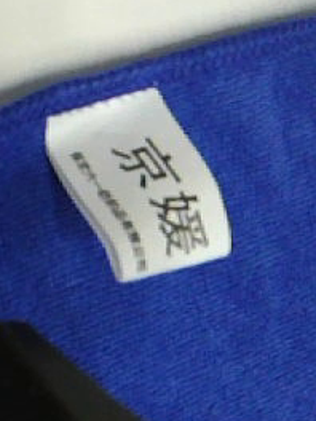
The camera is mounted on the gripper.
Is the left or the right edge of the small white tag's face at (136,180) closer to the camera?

Left.

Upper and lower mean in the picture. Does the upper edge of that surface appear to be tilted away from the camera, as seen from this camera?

Yes.

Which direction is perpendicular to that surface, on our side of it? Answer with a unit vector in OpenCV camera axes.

(0.44, -0.46, -0.77)

